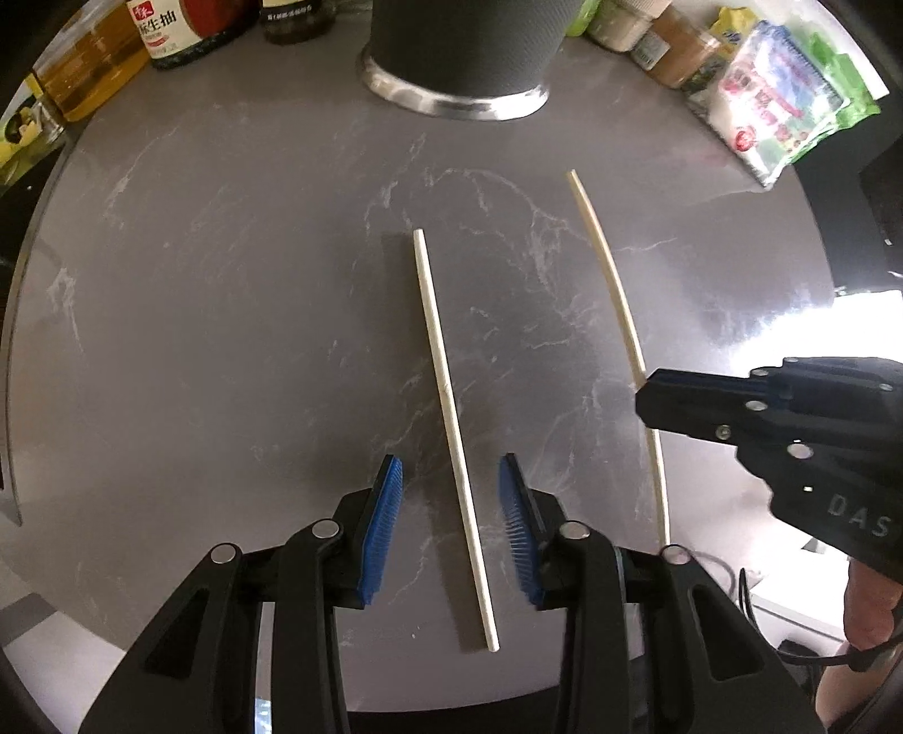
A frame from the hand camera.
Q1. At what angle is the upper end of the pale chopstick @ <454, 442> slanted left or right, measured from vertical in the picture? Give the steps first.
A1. Ends: upper <417, 229>; lower <494, 651>
Result: Left by 10 degrees.

